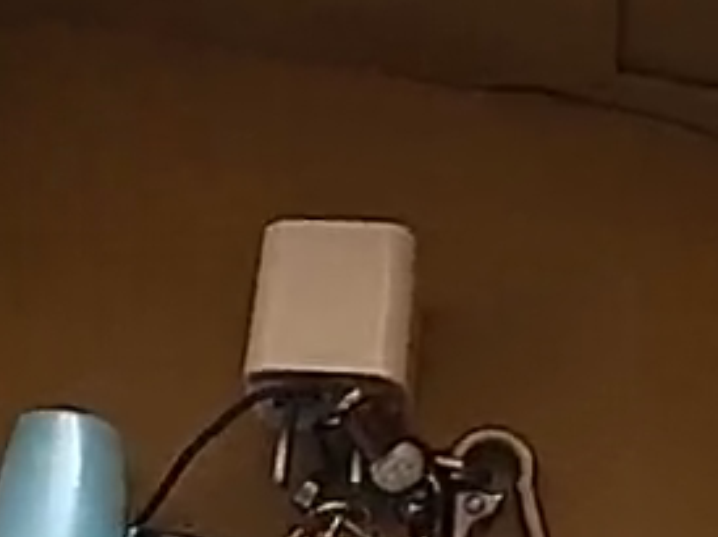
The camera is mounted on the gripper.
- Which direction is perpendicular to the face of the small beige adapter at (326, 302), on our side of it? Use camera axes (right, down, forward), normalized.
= [-0.15, -0.45, -0.88]
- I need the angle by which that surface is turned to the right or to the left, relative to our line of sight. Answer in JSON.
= {"direction": "left", "degrees": 11}
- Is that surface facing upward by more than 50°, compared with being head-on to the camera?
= no
